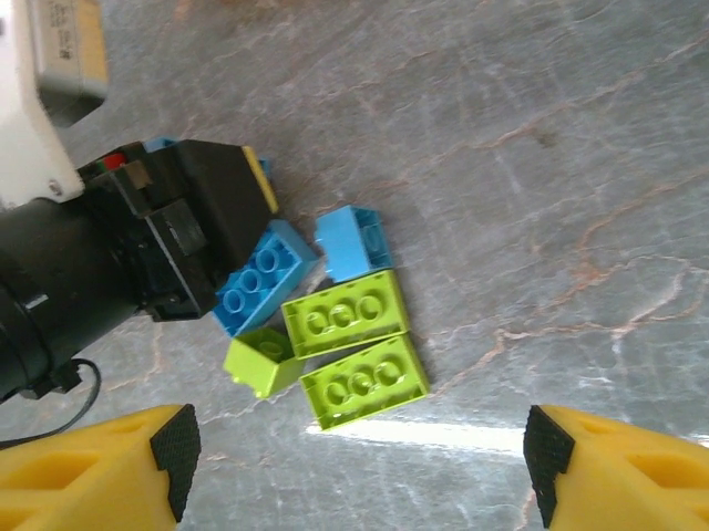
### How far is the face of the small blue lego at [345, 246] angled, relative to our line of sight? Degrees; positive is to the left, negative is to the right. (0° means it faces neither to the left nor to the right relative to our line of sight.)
25

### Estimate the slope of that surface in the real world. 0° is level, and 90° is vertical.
1 degree

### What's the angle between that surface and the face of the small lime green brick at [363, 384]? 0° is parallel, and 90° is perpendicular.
4 degrees

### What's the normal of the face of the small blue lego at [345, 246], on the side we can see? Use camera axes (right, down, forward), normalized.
x=-0.40, y=0.02, z=-0.92

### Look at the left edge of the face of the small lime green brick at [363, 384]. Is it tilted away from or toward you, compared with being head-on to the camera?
away

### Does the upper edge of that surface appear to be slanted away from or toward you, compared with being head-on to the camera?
toward

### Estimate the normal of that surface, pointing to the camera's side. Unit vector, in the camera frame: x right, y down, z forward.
x=-0.40, y=0.10, z=-0.91

